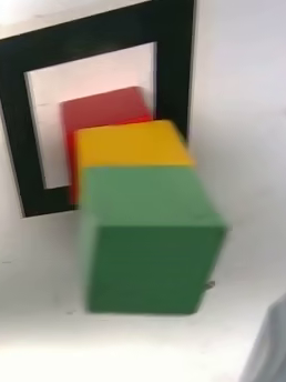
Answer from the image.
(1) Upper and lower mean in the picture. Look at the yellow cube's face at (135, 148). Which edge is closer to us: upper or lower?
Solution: the lower edge
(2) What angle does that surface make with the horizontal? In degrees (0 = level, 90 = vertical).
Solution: 89°
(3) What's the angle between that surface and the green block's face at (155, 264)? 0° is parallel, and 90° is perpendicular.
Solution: 88°
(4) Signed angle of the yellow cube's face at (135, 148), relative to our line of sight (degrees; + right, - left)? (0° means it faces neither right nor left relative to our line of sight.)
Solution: 2
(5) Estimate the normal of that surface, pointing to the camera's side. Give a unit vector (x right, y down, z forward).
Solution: x=0.04, y=-0.87, z=-0.50
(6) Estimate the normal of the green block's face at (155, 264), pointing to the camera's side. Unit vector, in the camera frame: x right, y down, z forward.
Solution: x=0.13, y=0.47, z=-0.87
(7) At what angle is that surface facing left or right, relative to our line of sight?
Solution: right by 10°
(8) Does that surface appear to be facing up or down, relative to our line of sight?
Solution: down
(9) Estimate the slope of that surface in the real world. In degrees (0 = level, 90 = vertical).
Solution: 5°
